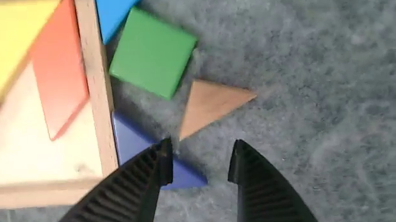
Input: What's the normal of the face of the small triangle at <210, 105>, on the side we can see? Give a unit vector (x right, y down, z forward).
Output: x=-0.02, y=0.32, z=-0.95
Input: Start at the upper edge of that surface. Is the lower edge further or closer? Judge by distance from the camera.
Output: Further
